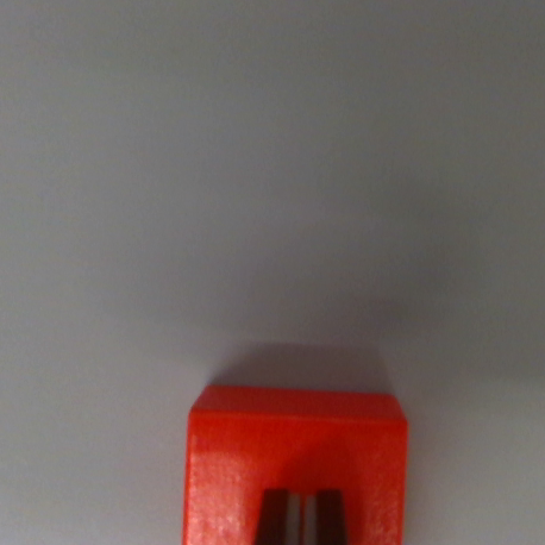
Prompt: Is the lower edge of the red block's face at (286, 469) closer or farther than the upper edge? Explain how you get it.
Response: Normal (right, down, forward): (-0.04, 0.07, -1.00)
Result: farther

